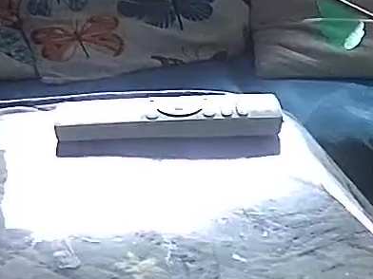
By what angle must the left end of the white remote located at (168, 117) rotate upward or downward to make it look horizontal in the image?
turn it up by 1 degree

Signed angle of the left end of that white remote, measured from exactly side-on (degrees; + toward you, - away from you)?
-1

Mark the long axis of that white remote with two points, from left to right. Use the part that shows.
(54, 120) and (282, 116)

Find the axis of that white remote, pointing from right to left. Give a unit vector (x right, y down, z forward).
x=-1.00, y=0.00, z=-0.01

